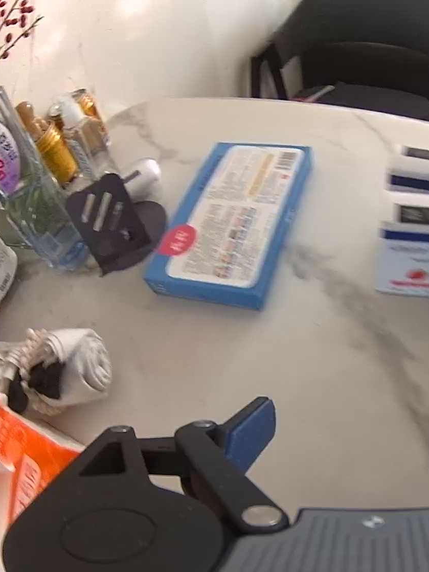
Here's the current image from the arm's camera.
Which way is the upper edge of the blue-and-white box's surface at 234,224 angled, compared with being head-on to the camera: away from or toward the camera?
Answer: away
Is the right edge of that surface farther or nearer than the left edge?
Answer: nearer
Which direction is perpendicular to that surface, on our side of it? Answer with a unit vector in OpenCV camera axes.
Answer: x=-0.29, y=-0.51, z=-0.81
